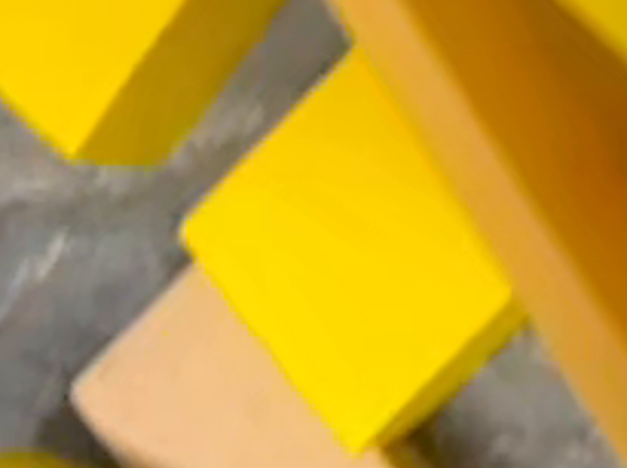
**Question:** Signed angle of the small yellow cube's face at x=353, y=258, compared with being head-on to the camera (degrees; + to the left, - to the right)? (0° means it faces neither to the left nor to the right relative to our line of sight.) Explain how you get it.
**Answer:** Normal (right, down, forward): x=-0.23, y=0.02, z=-0.97
Result: 12

